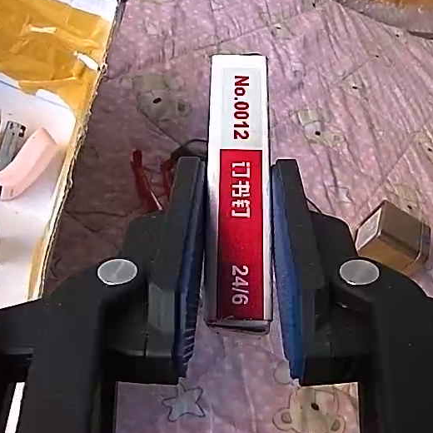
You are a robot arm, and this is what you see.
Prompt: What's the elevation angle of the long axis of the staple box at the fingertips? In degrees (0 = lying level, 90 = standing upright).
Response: 20°

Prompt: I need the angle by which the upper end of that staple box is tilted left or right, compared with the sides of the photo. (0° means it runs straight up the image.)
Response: 1° left

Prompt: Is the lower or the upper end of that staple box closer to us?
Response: the lower end

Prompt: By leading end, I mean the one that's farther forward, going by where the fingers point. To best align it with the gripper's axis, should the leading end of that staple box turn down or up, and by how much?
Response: turn it 41° down

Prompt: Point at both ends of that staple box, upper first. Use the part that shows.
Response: (236, 53) and (242, 332)

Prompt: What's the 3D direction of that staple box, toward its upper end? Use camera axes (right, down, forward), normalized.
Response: (0.00, -0.97, 0.24)

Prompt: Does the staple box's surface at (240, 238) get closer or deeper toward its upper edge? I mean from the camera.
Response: deeper

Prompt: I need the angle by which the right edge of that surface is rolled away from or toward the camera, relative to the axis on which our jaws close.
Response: 9° toward the camera

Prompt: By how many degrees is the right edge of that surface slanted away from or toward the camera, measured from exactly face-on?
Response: 8° toward the camera

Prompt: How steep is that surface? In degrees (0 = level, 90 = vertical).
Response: 42°

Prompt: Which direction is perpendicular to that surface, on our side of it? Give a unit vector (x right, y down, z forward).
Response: (-0.17, -0.20, -0.96)

